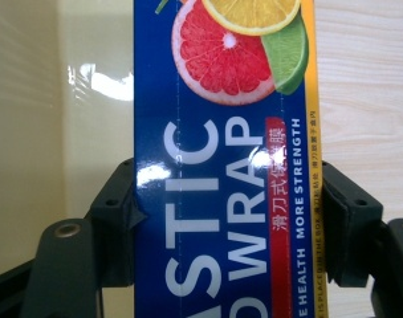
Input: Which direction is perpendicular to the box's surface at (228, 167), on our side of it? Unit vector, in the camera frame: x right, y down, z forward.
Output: x=0.04, y=-0.08, z=-1.00
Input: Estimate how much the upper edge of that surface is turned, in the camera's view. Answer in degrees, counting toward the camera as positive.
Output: -3
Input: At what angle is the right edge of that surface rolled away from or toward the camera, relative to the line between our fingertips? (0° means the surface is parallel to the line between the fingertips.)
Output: 1 degree away from the camera
